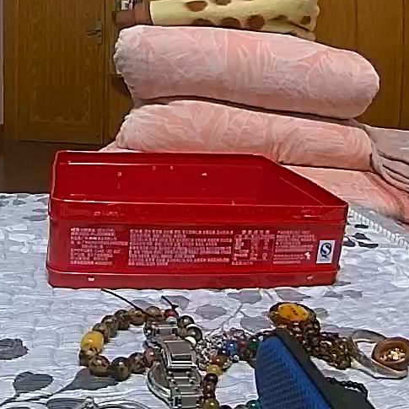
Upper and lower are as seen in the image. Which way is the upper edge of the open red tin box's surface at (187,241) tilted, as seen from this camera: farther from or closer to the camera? closer to the camera
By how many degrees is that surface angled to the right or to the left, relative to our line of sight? to the right by 13 deg
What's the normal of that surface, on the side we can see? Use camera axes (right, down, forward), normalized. [0.25, 0.24, -0.94]
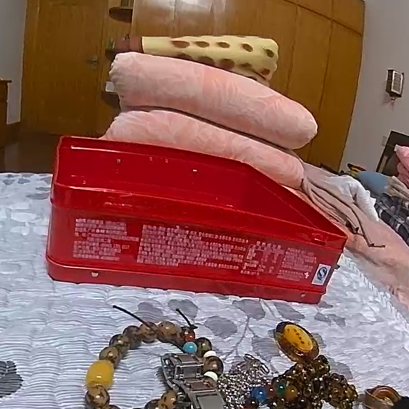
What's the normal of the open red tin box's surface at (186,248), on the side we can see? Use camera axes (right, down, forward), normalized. [0.33, 0.33, -0.89]
